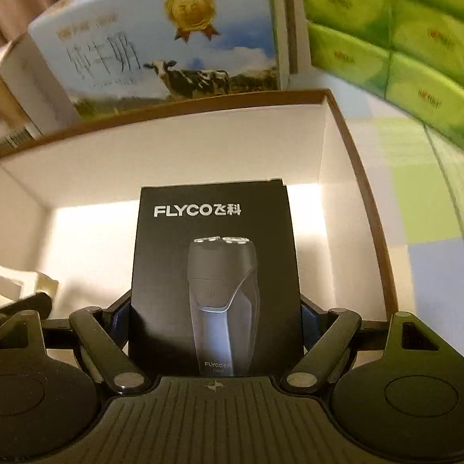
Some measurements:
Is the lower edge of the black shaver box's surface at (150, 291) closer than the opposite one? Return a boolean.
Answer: True
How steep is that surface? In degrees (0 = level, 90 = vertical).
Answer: 10°.
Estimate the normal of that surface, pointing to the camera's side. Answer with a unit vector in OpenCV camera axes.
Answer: x=0.01, y=-0.39, z=-0.92
